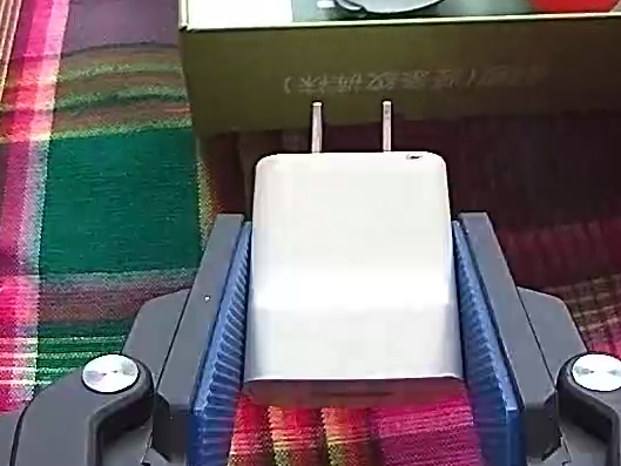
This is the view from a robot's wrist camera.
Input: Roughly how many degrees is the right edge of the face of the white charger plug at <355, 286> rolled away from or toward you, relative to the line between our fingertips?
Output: 2 deg toward
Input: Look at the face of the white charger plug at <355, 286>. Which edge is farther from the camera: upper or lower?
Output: upper
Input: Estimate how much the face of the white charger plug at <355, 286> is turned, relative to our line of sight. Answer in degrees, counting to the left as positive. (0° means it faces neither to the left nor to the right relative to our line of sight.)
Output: 0
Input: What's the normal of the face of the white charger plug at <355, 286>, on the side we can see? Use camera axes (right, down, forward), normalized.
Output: [-0.05, -0.41, -0.91]
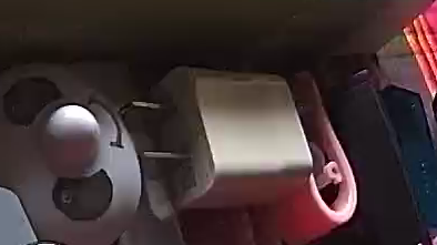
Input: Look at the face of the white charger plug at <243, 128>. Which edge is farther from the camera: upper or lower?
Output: upper
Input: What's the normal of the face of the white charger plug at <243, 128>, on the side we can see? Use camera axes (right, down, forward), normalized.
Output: [0.64, -0.45, -0.62]
